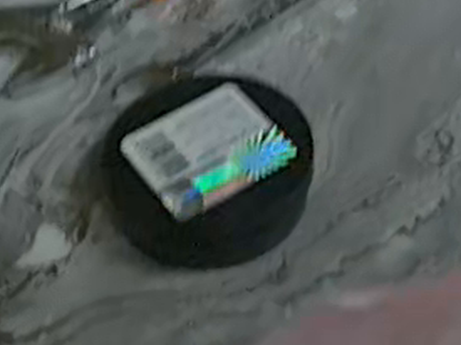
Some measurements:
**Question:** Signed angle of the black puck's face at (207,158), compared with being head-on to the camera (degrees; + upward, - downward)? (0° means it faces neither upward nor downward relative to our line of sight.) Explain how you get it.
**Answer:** Normal (right, down, forward): x=-0.08, y=-0.69, z=-0.72
Result: 44

